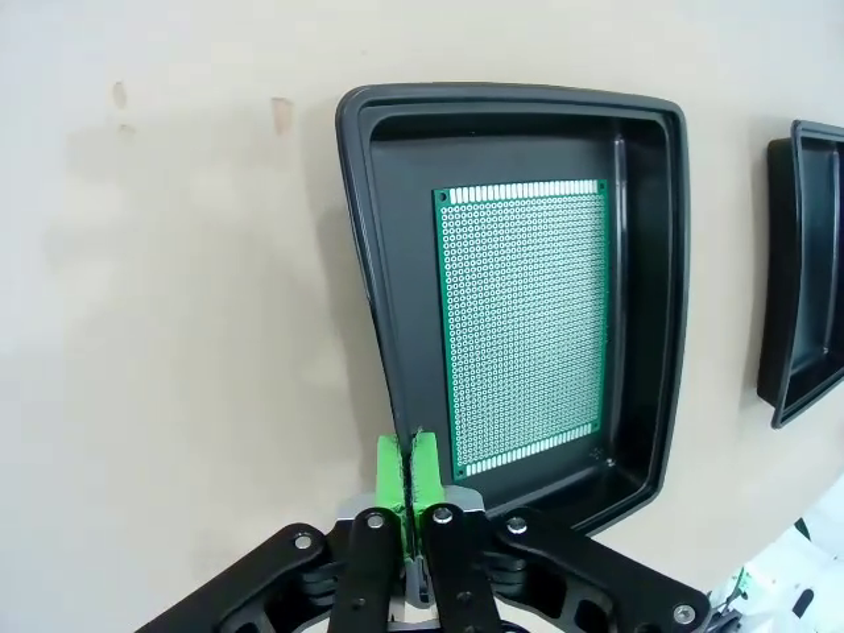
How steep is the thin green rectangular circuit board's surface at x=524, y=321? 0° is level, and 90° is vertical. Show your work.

Normal (right, down, forward): x=0.33, y=0.25, z=-0.91
Up: x=0.30, y=0.24, z=-0.92
Result: 2 deg.

